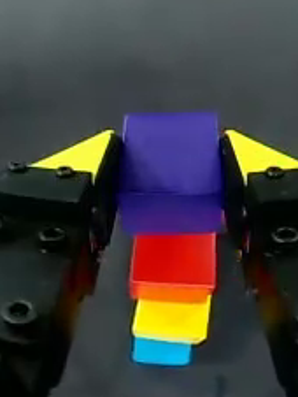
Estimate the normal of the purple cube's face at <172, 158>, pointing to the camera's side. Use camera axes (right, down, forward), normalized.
(-0.08, -0.41, -0.91)
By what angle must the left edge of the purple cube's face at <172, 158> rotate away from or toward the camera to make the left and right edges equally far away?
Turn it toward the camera by 2°
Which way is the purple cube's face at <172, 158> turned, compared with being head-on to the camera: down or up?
Up
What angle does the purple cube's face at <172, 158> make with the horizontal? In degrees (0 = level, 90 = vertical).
6°
